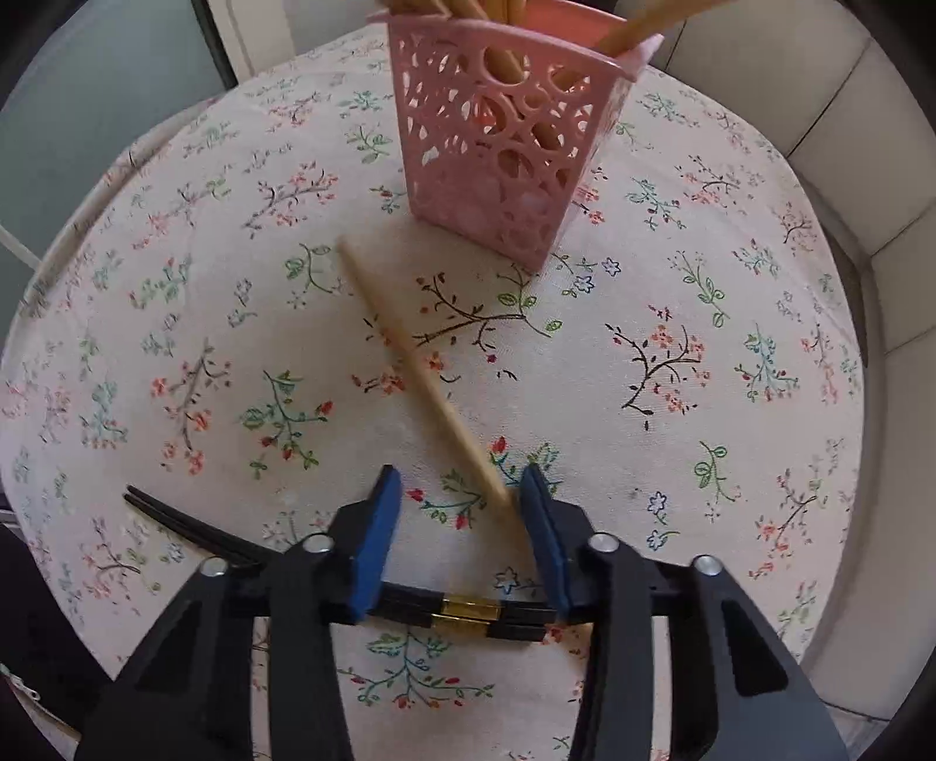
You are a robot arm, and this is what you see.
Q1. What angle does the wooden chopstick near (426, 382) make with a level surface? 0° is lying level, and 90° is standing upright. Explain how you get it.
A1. Ends: upper (337, 239); lower (519, 524)
Axis, lower to upper (right, down, forward): x=-0.55, y=-0.81, z=0.21
Up: x=0.05, y=-0.27, z=-0.96
Result: 0 deg.

